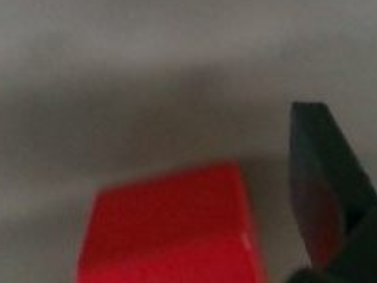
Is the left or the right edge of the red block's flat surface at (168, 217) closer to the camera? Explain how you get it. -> Normal (right, down, forward): [-0.23, -0.88, -0.41]
Result: Right.
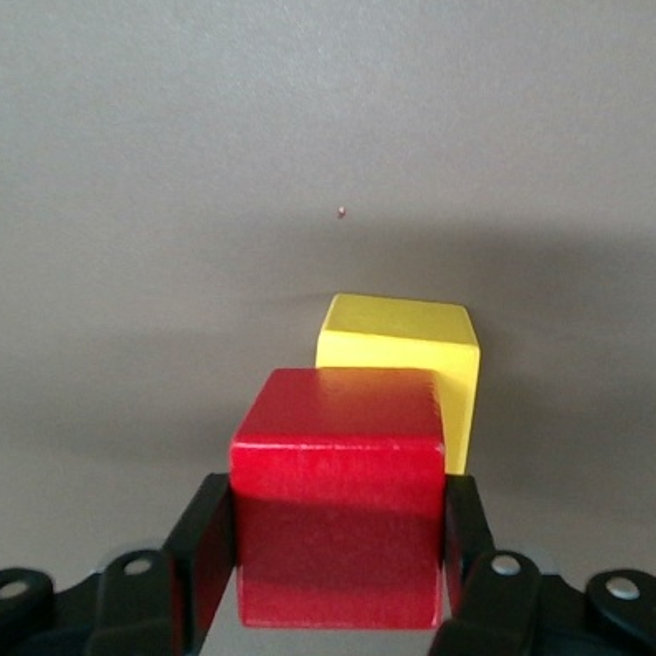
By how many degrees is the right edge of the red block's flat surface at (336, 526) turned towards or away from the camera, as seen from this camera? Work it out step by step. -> Normal (right, down, forward): [-0.09, 0.26, -0.96]
Result: 5° towards.
